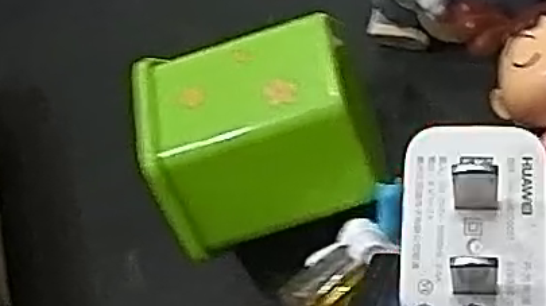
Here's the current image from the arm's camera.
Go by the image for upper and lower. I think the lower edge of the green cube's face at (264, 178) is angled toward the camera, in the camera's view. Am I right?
no
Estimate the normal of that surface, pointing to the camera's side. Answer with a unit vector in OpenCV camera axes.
x=0.02, y=0.51, z=-0.86
